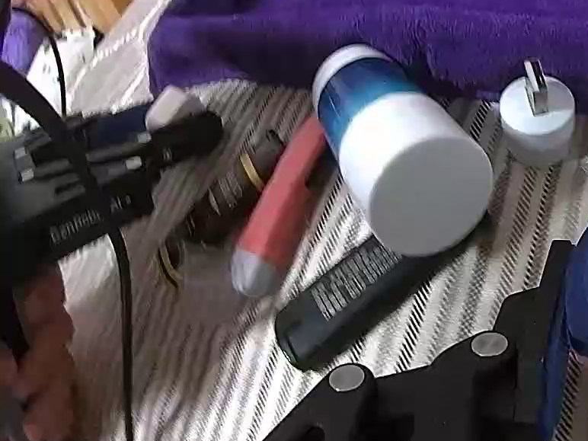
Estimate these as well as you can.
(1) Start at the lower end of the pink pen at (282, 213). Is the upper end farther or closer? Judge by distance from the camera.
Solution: Farther.
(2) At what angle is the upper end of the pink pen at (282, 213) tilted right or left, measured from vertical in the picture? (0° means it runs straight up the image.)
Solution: Right by 23°.
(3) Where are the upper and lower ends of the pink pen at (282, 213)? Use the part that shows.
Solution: (326, 121) and (246, 307)
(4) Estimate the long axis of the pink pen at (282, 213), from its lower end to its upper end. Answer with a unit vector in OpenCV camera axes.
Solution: x=0.43, y=-0.88, z=0.19
